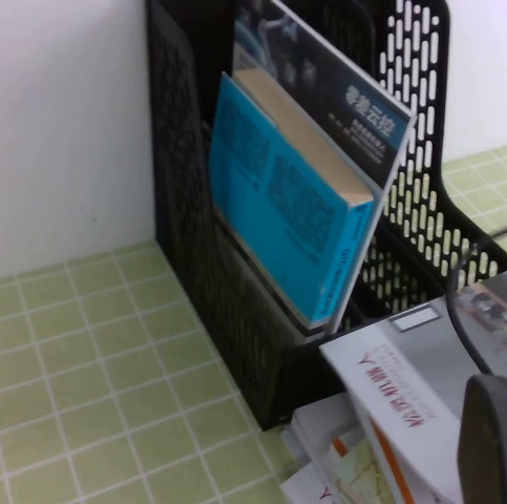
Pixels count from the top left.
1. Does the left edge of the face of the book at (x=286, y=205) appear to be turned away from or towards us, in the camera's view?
away from us
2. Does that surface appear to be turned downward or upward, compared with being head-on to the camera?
downward
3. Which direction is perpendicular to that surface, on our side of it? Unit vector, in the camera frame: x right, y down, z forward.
x=-0.85, y=0.22, z=-0.47
